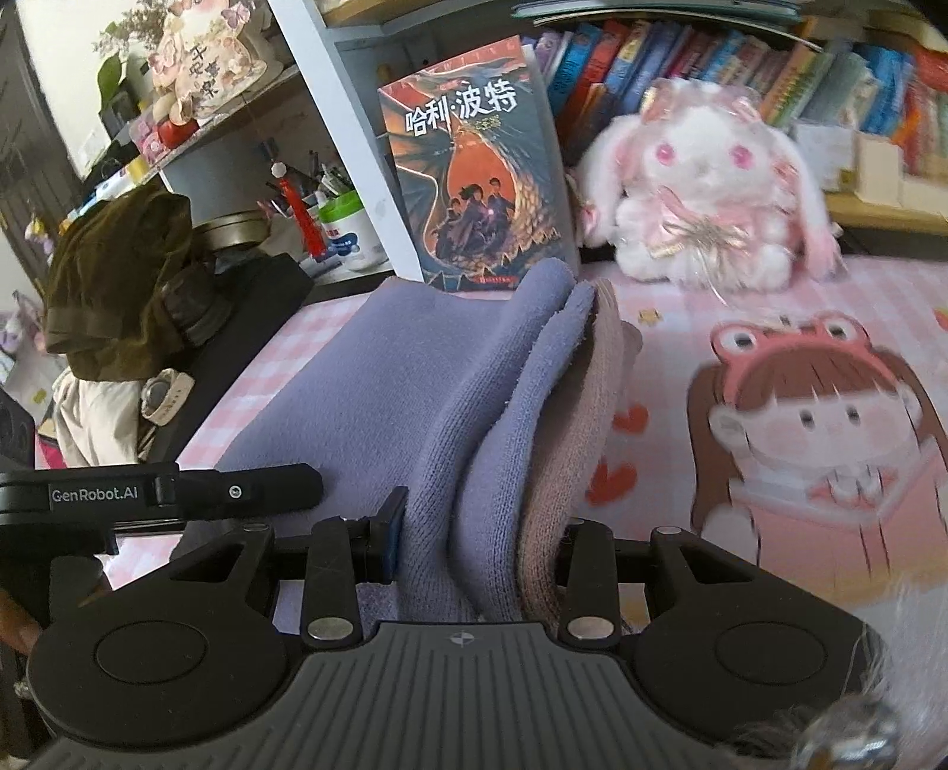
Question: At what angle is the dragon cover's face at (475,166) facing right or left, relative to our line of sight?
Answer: left by 32 degrees

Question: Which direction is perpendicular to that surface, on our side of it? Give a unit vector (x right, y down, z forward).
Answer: [-0.54, 0.47, -0.70]

